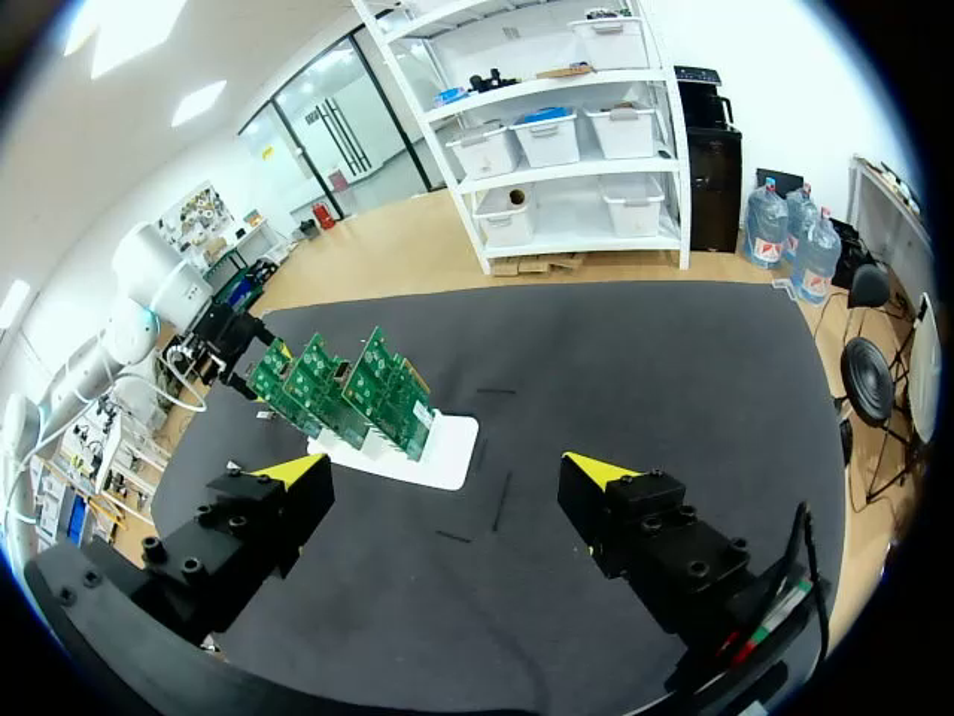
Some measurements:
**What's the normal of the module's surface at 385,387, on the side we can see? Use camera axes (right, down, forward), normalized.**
x=0.93, y=0.04, z=-0.37

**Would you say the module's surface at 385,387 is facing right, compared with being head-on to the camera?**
Yes

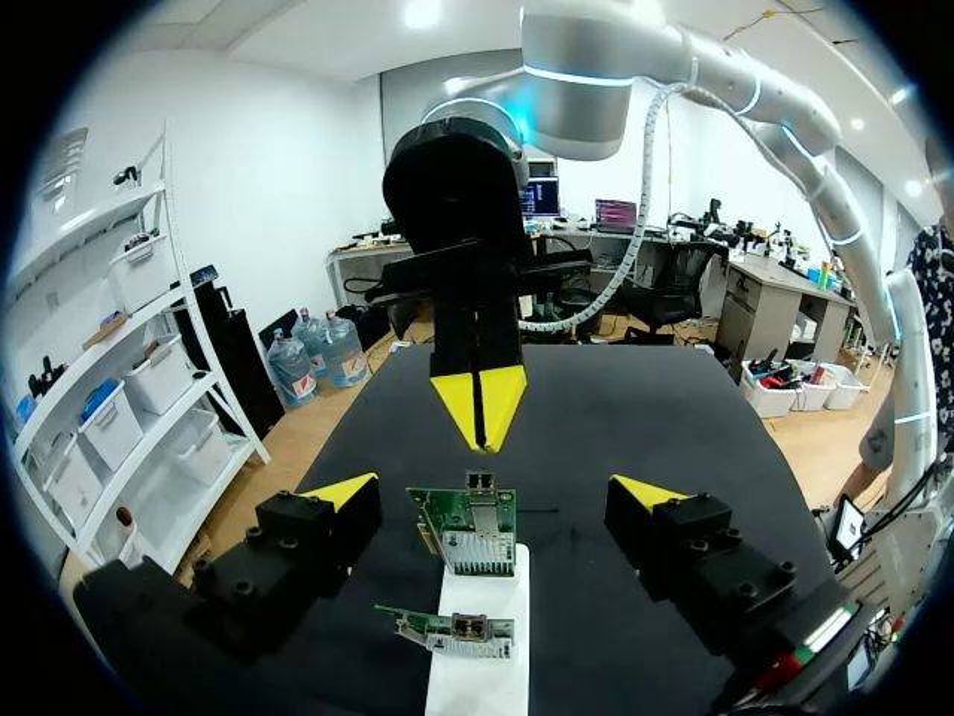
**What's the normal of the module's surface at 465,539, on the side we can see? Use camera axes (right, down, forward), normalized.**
x=-0.10, y=0.46, z=-0.88

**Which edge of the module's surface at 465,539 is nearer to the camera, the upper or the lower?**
The upper edge

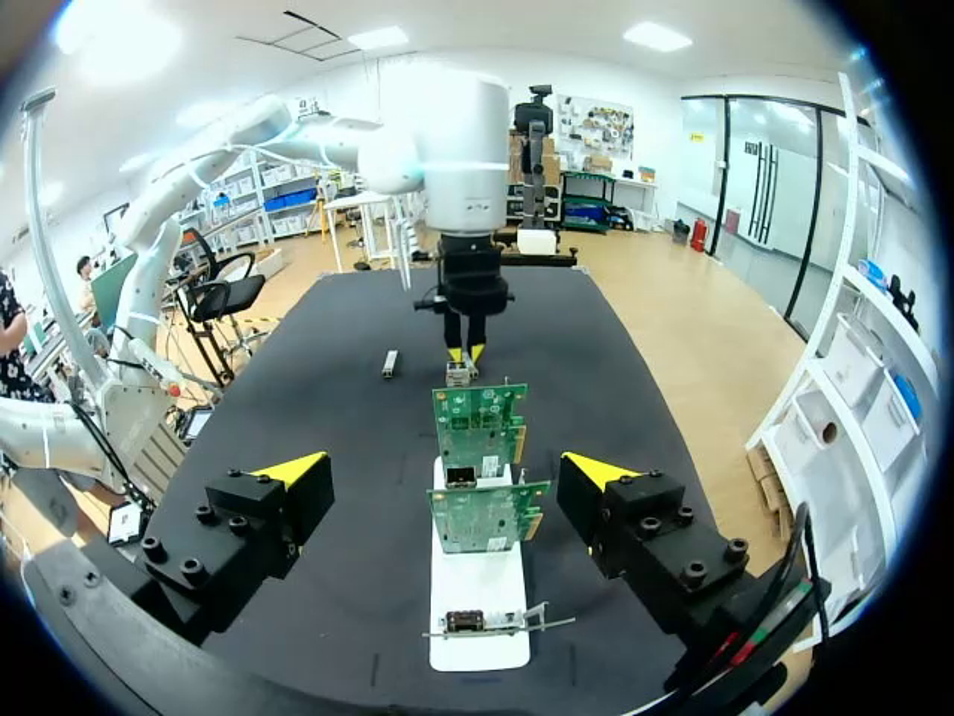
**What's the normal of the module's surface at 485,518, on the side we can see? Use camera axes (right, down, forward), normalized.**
x=0.06, y=0.61, z=-0.79

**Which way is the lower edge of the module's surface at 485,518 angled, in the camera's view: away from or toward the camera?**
Away from the camera

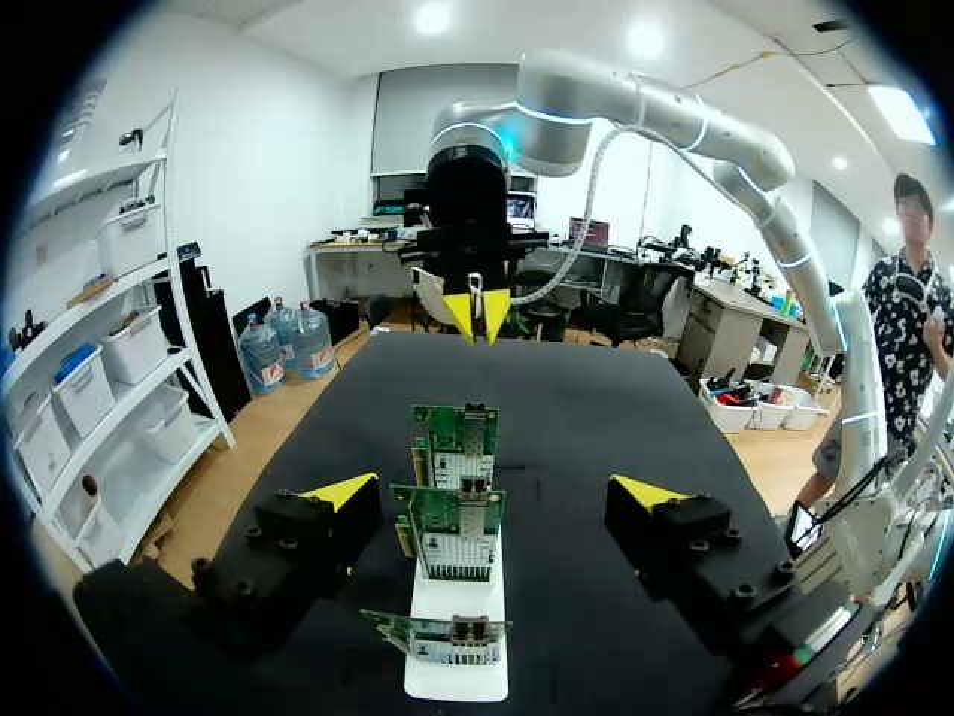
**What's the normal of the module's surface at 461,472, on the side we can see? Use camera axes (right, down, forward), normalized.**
x=-0.01, y=0.40, z=-0.92

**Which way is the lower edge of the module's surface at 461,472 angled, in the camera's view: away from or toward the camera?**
Away from the camera

